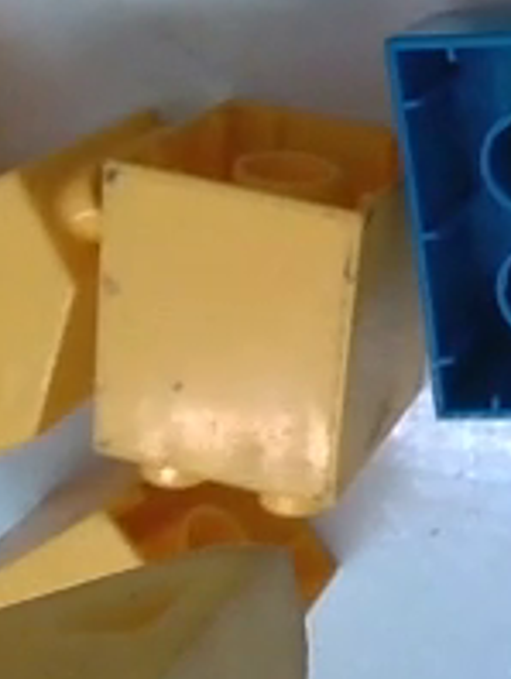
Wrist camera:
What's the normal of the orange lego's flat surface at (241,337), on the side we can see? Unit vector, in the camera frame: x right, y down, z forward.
[-0.40, 0.38, -0.83]
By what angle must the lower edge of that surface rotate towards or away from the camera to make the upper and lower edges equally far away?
Turn it towards the camera by 25°.
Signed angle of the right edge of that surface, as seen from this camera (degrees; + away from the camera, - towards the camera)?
-26
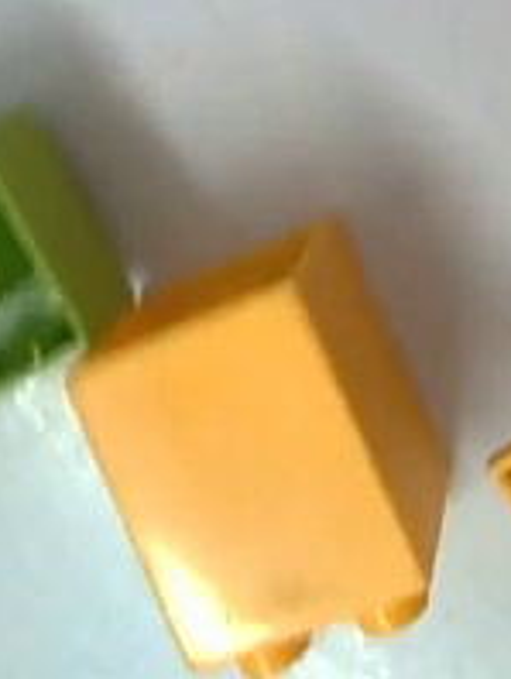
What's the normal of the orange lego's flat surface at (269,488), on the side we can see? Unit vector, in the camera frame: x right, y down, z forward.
[-0.22, 0.31, -0.93]
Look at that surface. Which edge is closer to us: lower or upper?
The upper edge.
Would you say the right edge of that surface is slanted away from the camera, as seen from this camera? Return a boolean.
False
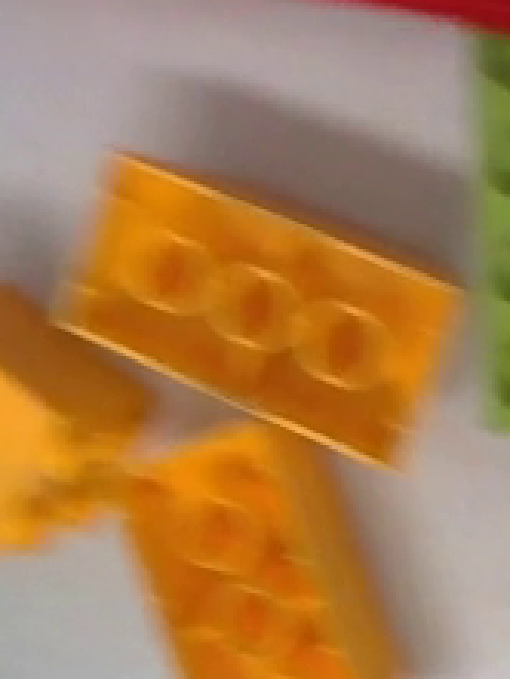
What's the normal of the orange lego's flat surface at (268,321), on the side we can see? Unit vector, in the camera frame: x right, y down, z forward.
[-0.44, 0.08, -0.90]
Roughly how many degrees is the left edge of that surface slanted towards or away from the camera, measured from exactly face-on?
Away from the camera by 25°.
